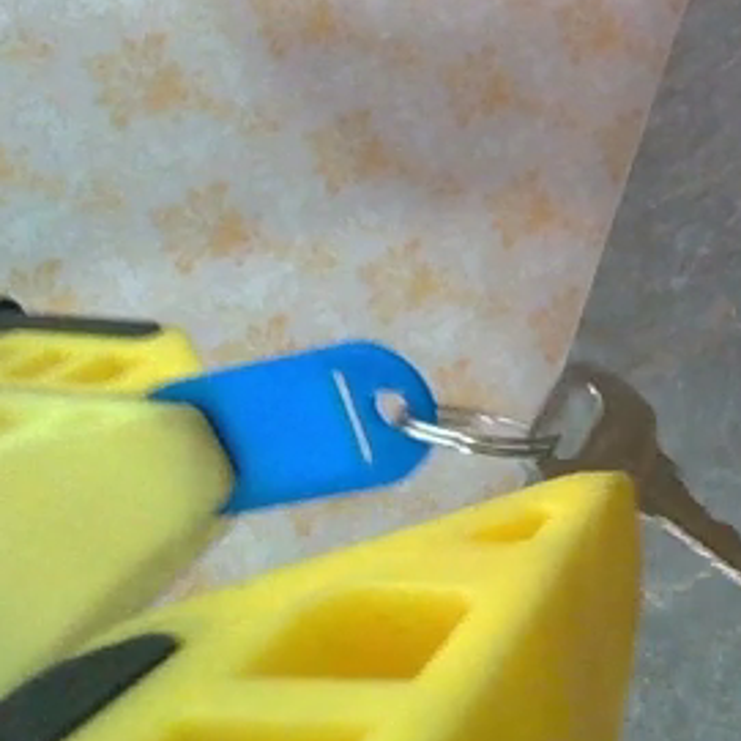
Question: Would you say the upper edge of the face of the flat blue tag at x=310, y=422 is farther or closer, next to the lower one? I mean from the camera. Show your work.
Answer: Normal (right, down, forward): (-0.49, 0.39, -0.78)
Result: Closer.

